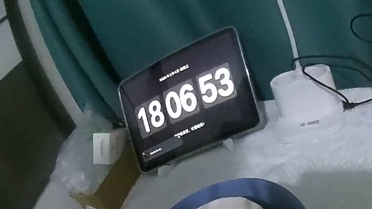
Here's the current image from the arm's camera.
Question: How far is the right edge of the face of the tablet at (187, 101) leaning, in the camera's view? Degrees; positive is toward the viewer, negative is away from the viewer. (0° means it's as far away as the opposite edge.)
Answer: 26

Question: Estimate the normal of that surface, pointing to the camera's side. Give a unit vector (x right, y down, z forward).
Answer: [-0.44, -0.03, -0.90]

